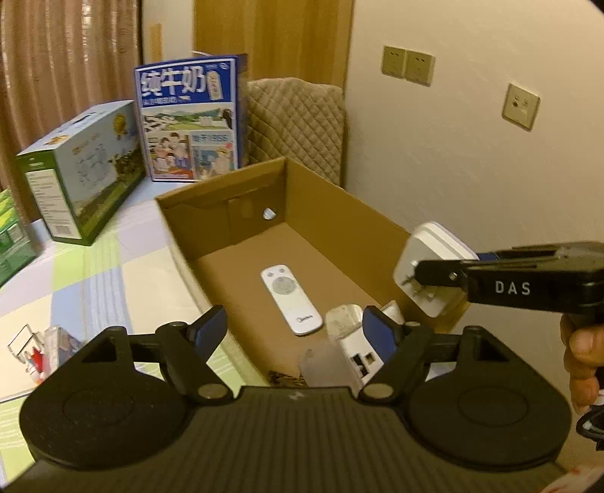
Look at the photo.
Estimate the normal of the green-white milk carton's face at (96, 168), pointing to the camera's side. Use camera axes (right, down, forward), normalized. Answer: x=1.00, y=0.07, z=0.03
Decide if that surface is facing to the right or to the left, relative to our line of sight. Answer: Right.
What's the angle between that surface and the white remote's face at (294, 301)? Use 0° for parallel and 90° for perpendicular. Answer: 89°.
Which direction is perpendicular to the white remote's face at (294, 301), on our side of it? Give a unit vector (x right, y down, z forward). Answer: x=0.05, y=-0.73, z=-0.68
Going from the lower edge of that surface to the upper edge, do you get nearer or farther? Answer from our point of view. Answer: Farther.
